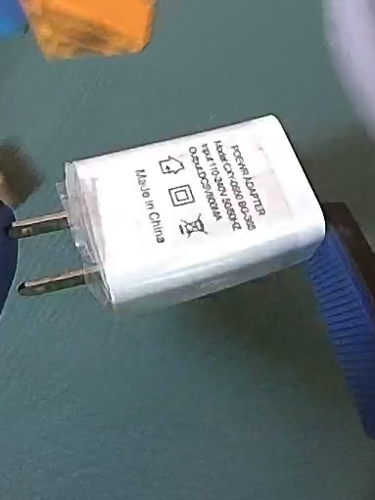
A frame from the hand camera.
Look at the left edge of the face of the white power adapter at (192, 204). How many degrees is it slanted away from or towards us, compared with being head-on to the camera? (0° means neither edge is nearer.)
2° away.

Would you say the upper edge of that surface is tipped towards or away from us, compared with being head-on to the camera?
Away.

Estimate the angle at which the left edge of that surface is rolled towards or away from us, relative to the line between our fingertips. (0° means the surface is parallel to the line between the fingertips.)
4° away.

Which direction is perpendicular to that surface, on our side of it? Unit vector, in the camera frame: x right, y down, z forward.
(-0.03, -0.32, -0.95)

